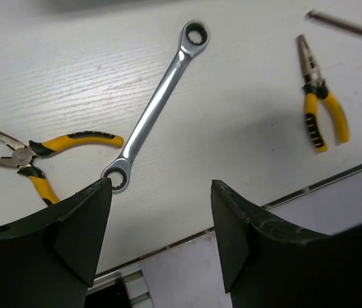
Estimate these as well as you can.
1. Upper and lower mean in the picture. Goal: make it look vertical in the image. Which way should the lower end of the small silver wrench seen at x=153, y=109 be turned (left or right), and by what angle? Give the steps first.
Ends: lower x=107, y=189; upper x=203, y=23
Result: Turn it right by 30°.
